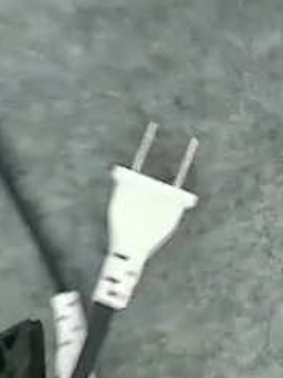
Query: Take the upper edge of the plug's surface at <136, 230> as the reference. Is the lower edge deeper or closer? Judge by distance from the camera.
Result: Deeper.
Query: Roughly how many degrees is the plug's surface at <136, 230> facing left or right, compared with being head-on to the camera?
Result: 7 degrees right.
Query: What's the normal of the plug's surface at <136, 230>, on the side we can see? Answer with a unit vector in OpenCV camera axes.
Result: [0.13, 0.09, -0.99]
